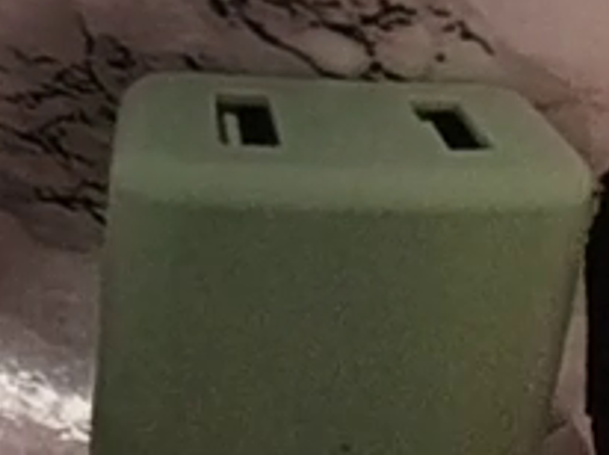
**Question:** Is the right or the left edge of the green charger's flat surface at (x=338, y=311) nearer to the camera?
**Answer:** left

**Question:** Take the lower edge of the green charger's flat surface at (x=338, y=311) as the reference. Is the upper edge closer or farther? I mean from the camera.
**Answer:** closer

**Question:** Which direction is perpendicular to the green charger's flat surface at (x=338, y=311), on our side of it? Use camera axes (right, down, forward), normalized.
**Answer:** (0.10, 0.43, -0.90)

